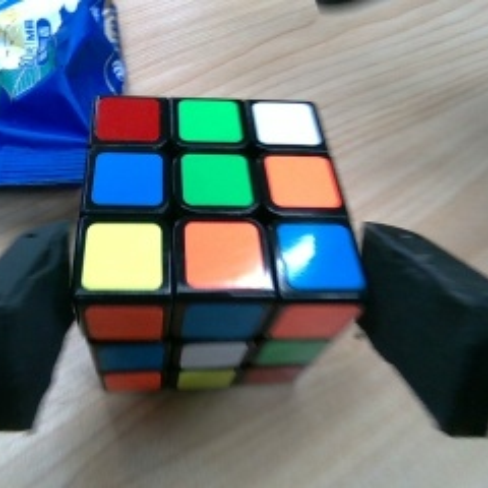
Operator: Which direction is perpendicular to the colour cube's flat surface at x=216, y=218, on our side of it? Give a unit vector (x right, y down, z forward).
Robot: [0.18, -0.53, -0.83]
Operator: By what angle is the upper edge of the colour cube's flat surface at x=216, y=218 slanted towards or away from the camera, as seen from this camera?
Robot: 35 degrees away
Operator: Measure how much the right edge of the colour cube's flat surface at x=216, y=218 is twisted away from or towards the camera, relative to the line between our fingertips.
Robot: 3 degrees away
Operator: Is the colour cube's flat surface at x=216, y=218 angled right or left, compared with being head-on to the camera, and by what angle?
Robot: 9 degrees right
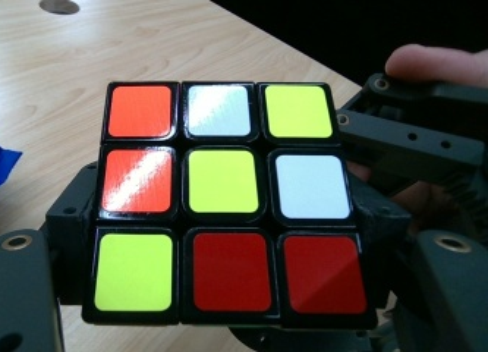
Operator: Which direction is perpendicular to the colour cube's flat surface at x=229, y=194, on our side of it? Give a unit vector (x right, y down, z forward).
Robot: [0.16, -0.38, -0.91]
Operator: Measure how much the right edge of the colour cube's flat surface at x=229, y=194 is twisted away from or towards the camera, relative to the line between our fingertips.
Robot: 2 degrees towards
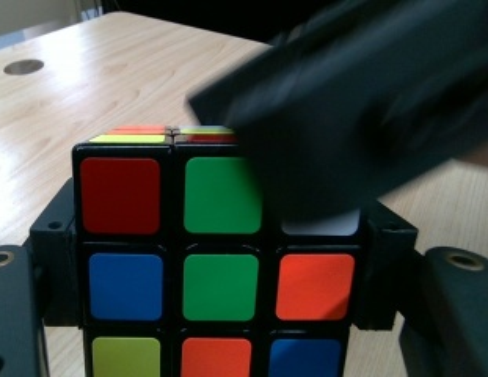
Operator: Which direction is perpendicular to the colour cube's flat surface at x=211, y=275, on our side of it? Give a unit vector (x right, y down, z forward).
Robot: [0.17, 0.22, -0.96]
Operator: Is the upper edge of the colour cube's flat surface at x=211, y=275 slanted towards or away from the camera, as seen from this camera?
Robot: towards
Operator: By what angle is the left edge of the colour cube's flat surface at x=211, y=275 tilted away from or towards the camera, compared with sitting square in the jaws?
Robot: 2 degrees away
